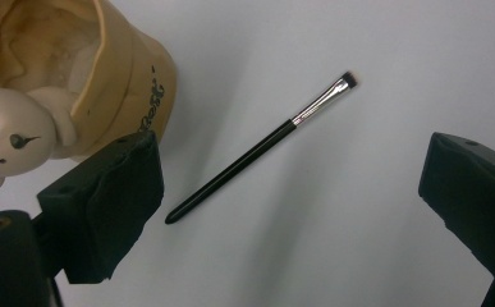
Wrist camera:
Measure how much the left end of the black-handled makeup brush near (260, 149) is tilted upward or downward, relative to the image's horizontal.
Down by 38 deg
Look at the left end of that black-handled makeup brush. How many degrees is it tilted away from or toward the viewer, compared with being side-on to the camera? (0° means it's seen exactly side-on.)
Away by 3 deg
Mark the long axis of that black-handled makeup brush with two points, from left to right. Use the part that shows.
(165, 222) and (354, 77)
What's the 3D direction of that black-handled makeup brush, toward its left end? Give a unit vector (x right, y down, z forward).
[-0.79, 0.61, 0.10]
